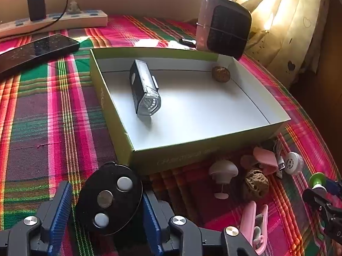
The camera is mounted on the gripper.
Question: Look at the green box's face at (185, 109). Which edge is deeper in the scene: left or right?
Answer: the right edge

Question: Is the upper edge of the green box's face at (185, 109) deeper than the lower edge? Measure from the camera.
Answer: yes

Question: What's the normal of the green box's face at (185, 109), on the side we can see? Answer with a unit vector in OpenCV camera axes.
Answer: x=0.32, y=-0.65, z=-0.69

